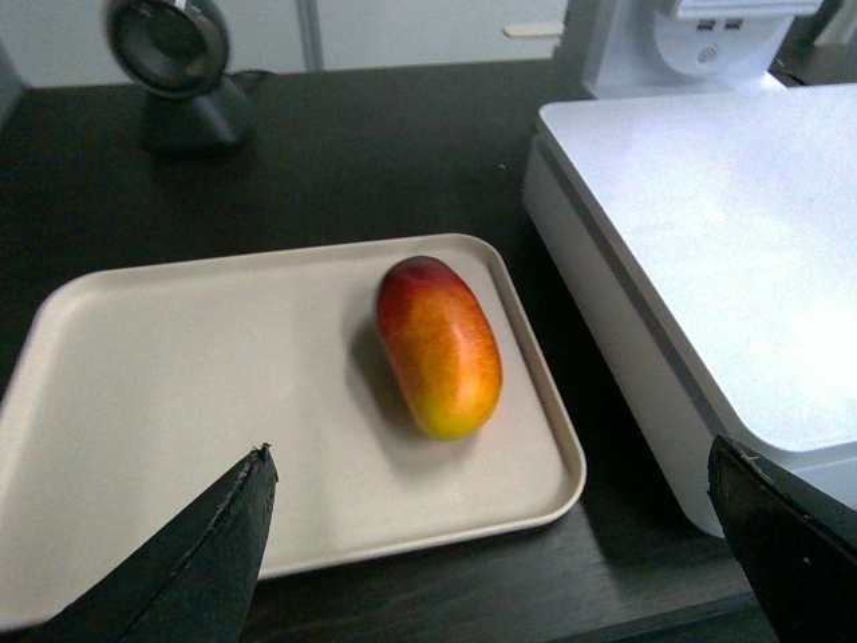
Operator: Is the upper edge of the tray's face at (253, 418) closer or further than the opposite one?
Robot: Further
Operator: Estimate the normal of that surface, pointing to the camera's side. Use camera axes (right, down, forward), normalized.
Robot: (0.00, -0.68, -0.73)
